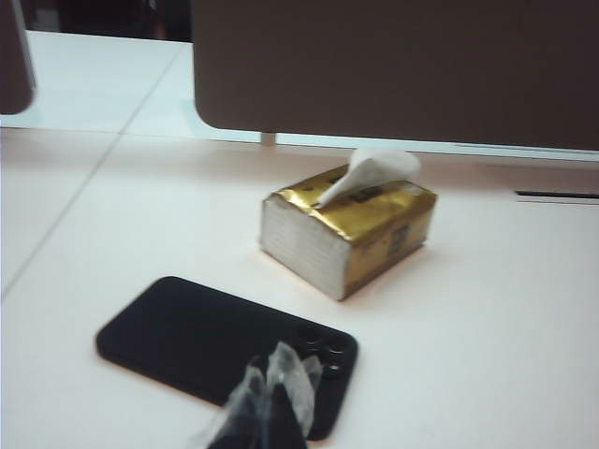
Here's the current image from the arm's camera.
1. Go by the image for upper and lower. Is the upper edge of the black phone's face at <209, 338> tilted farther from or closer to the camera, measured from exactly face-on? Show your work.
Normal (right, down, forward): (0.08, -0.84, -0.54)
Result: farther
